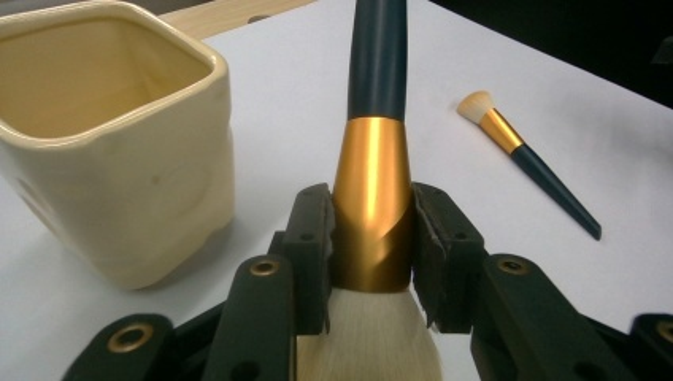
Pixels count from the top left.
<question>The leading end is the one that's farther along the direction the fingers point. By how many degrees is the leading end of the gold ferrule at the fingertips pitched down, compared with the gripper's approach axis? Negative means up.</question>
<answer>-71</answer>
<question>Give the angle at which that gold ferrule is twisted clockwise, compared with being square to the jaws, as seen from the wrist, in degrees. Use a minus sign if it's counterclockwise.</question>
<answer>1</answer>
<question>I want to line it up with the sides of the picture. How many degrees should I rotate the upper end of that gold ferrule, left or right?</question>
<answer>0°</answer>
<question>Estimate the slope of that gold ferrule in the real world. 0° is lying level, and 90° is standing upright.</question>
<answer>38°</answer>
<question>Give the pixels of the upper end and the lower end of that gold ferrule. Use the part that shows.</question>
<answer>(374, 118) and (372, 291)</answer>
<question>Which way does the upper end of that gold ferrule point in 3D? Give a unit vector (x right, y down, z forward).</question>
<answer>[0.01, -1.00, 0.02]</answer>
